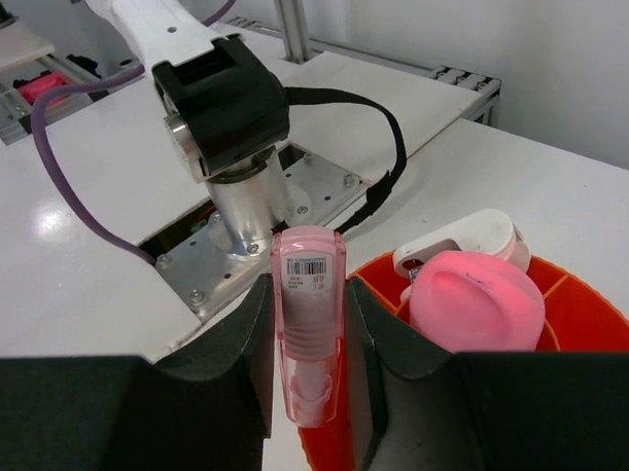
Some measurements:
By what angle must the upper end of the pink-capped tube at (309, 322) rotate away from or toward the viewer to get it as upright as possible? turn it toward the viewer by 20°
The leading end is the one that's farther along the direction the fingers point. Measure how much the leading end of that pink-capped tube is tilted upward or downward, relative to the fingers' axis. up by 63°
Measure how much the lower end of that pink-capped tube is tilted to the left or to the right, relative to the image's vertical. 0°
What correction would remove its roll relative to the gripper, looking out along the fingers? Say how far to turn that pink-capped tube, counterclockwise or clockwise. 0°
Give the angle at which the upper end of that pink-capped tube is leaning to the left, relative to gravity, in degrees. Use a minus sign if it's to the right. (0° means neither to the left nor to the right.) -17
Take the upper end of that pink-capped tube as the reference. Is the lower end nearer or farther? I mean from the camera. farther
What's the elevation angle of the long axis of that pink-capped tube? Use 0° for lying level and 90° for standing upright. 64°
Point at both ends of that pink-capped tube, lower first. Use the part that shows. (309, 427) and (308, 226)
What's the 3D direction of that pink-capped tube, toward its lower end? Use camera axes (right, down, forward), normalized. [0.00, 0.92, 0.40]
